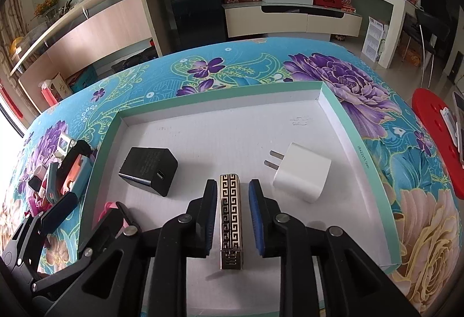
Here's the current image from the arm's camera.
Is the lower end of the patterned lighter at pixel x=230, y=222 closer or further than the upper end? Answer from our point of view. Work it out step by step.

Ends: lower x=232, y=269; upper x=229, y=174
Axis, upper to lower (right, down, forward): x=0.03, y=0.85, z=-0.53
Result: closer

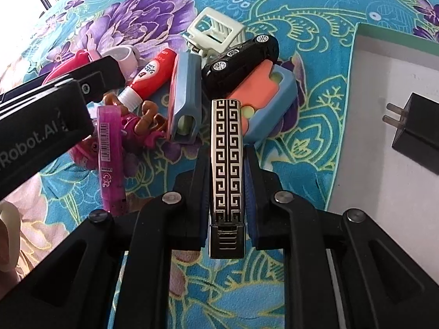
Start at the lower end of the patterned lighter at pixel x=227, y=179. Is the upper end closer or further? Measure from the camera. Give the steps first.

Ends: upper x=227, y=99; lower x=227, y=258
Axis, lower to upper (right, down, forward): x=0.01, y=-0.98, z=0.20
Result: further

